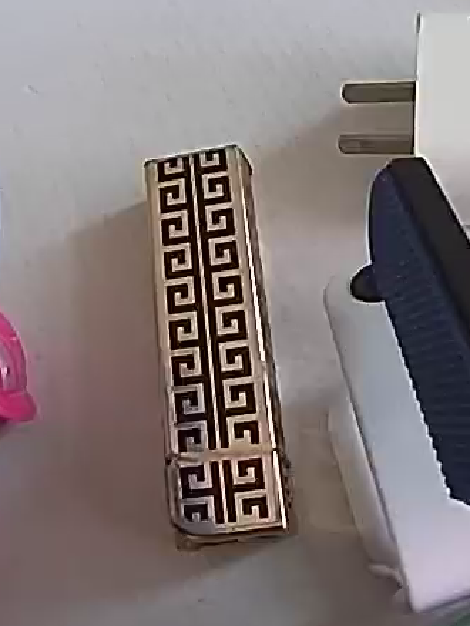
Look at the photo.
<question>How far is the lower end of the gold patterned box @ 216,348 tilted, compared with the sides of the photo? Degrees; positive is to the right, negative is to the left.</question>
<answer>6</answer>
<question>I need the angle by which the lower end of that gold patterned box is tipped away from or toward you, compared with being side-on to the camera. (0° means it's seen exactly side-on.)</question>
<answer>17° toward.</answer>
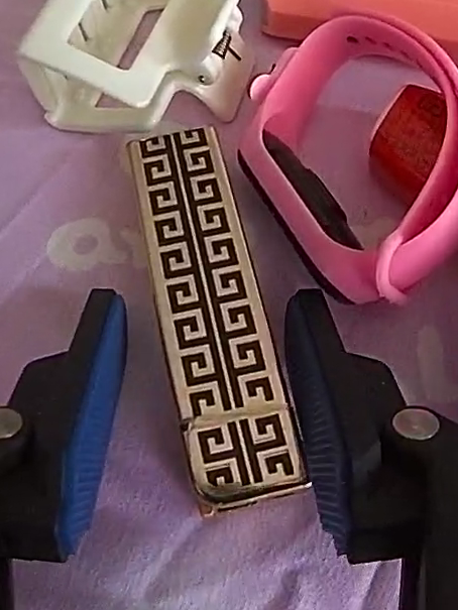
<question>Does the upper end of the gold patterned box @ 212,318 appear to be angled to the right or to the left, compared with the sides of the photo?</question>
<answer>Left.</answer>
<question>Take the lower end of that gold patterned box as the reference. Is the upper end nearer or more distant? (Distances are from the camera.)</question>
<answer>More distant.</answer>
